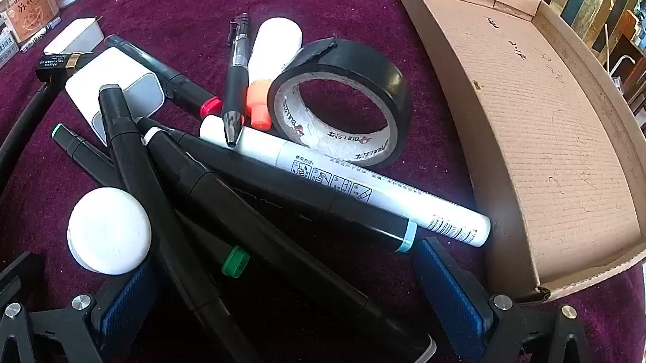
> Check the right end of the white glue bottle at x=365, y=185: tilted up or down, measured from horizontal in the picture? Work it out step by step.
Ends: right x=488, y=235; left x=239, y=136
Result: Down
